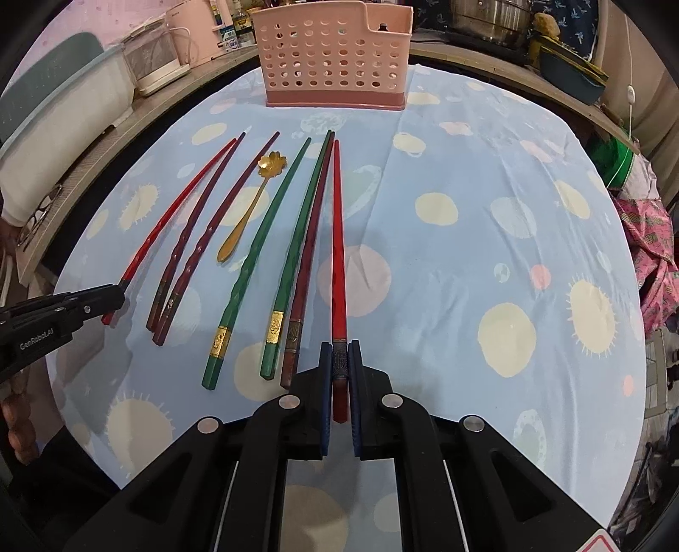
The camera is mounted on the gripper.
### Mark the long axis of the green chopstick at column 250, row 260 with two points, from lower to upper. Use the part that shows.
column 207, row 389 and column 310, row 137

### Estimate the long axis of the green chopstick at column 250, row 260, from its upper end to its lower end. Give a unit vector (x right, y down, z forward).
[-0.19, 0.86, -0.48]

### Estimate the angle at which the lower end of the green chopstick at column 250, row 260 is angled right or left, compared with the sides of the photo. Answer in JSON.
{"direction": "left", "degrees": 22}

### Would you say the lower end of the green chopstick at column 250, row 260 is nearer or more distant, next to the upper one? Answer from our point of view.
Nearer

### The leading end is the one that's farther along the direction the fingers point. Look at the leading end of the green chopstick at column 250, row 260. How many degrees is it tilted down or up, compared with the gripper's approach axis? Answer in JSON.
{"direction": "up", "degrees": 48}

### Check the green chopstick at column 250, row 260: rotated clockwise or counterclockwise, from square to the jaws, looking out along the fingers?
Clockwise

